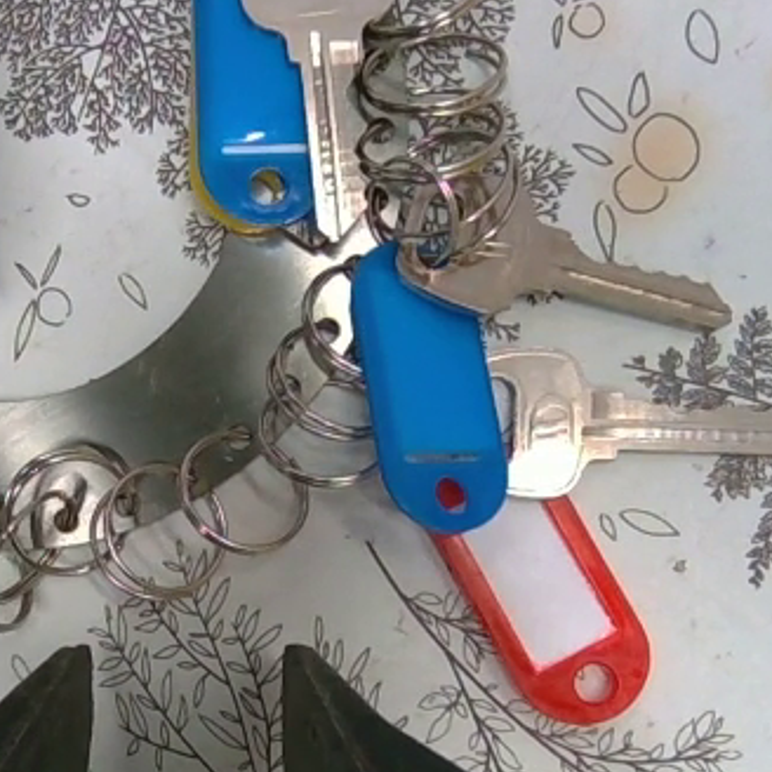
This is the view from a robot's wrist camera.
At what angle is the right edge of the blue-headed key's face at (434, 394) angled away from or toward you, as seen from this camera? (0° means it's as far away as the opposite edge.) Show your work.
Normal (right, down, forward): (0.23, -0.34, -0.91)
Result: Away by 17°.
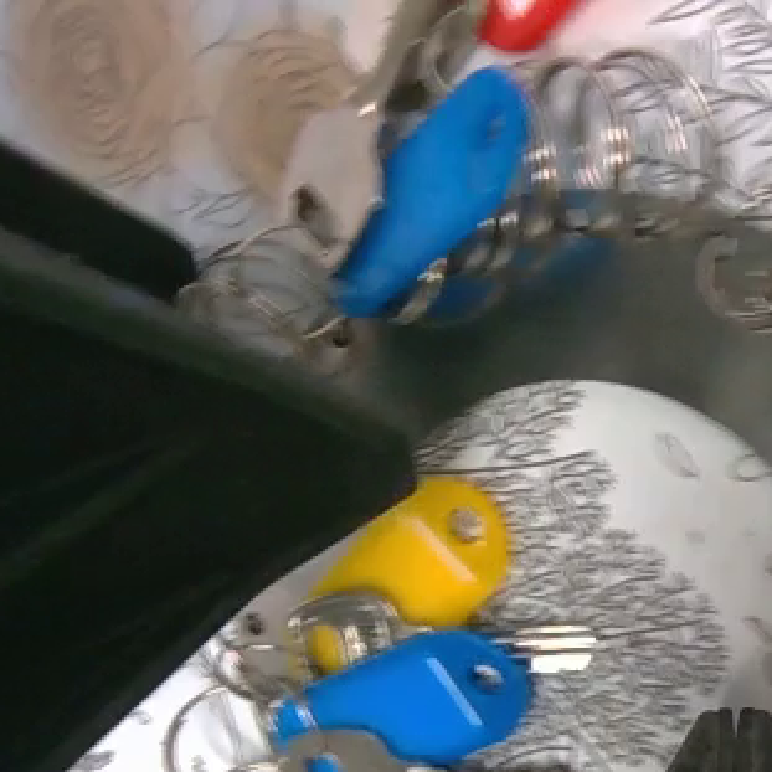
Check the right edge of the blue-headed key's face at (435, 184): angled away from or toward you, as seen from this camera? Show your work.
Normal (right, down, forward): (-0.84, -0.24, -0.48)
Result: Toward.
